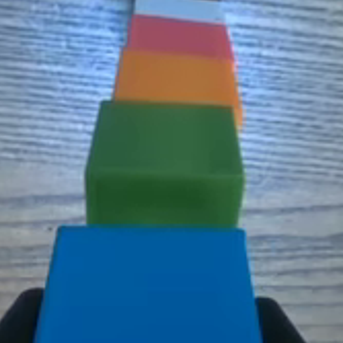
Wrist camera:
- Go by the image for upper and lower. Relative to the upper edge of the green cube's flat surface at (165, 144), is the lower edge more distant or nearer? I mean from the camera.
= nearer
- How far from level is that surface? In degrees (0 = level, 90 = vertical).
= 80°
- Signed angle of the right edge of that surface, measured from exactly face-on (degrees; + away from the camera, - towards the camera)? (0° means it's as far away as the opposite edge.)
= 5
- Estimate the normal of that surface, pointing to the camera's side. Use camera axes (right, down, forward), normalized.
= [0.06, -0.75, -0.66]
